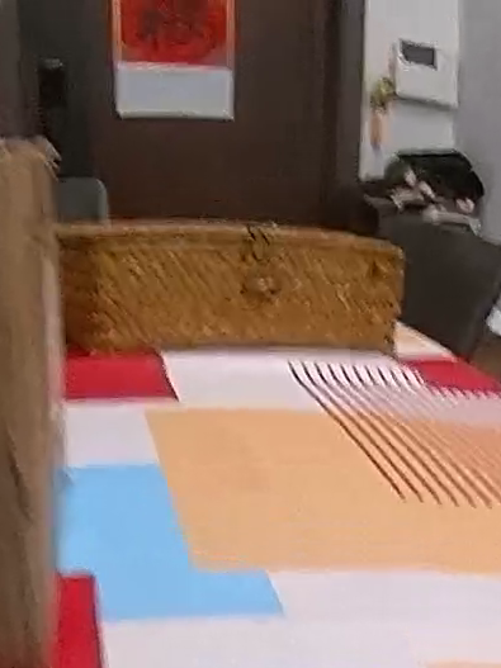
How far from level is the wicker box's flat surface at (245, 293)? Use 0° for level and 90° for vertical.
88 degrees
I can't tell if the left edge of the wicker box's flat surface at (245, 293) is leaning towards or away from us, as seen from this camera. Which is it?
towards
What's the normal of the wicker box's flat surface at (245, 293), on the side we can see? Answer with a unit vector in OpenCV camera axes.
[0.38, 0.18, -0.91]
